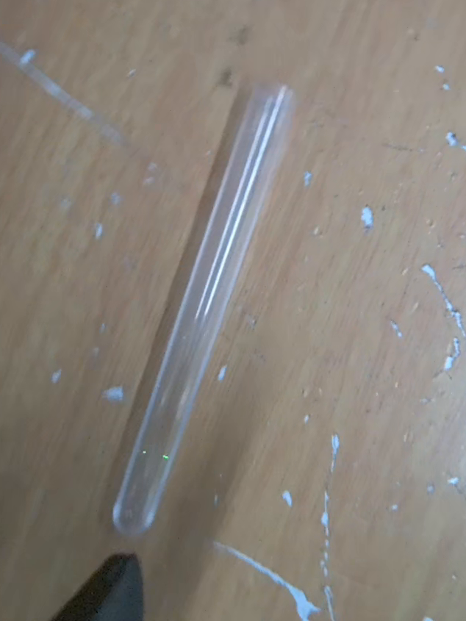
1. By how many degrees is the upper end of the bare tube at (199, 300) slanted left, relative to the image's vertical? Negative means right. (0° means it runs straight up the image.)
-18
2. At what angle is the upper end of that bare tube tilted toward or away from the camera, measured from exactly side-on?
toward by 3 deg
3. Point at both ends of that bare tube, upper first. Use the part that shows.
(270, 79) and (125, 534)
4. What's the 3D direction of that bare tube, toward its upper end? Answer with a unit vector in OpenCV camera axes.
[0.32, -0.95, -0.05]
